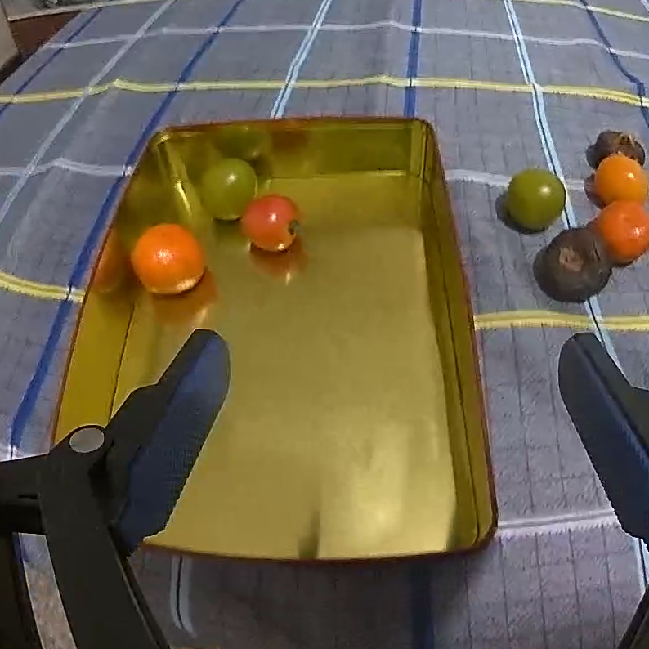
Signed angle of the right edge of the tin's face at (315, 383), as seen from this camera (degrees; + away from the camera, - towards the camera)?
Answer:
-6
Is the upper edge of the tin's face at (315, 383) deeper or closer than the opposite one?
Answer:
deeper
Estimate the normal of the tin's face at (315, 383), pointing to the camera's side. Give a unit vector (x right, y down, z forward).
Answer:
(-0.08, -0.49, -0.87)
